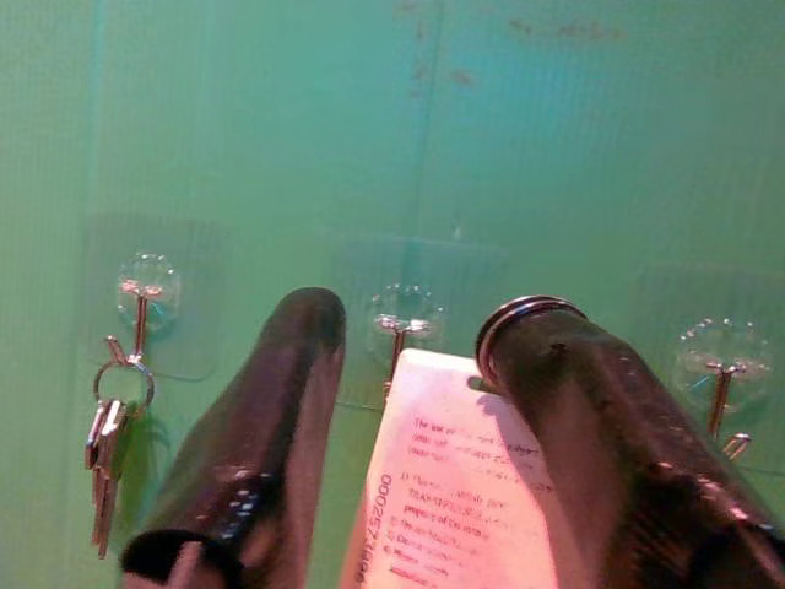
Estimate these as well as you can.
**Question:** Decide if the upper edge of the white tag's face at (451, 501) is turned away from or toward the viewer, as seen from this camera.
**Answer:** away

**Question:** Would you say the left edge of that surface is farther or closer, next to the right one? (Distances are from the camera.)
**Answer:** farther

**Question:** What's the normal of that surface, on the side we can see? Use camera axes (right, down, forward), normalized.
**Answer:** (-0.49, -0.51, -0.71)

